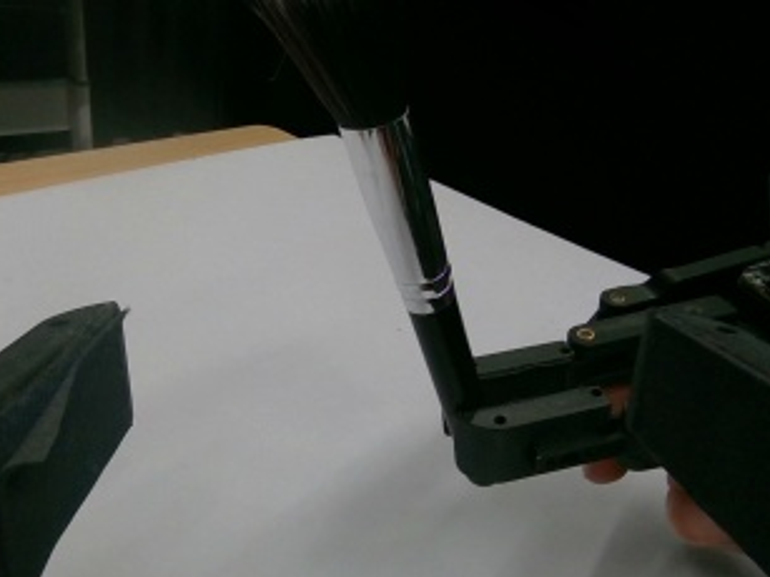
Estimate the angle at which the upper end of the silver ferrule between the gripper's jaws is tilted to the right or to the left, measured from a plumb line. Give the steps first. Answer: Ends: upper [372, 117]; lower [435, 312]
Axis, lower to upper (right, down, forward): [-0.29, -0.77, -0.57]
Up: [0.25, -0.82, -0.51]
Result: to the left by 30 degrees
